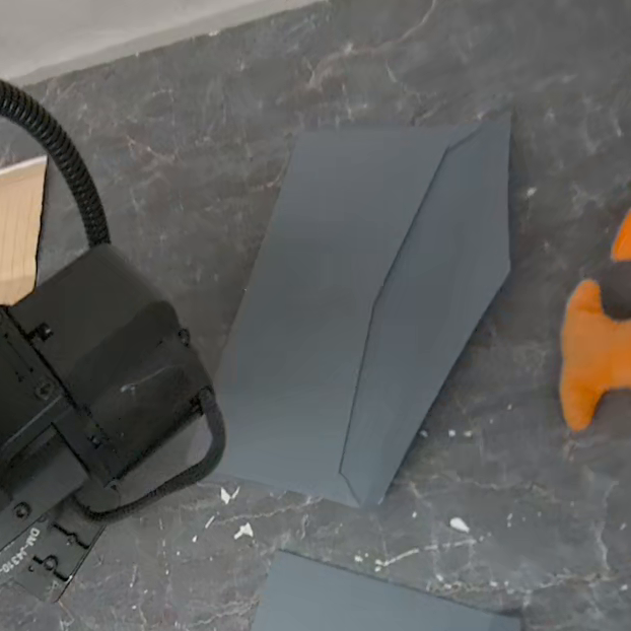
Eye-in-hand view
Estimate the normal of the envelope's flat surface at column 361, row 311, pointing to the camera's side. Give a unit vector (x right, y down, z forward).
(-0.22, -0.50, -0.84)
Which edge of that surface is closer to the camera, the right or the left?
Right
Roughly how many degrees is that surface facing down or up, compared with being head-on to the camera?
Up by 31 degrees
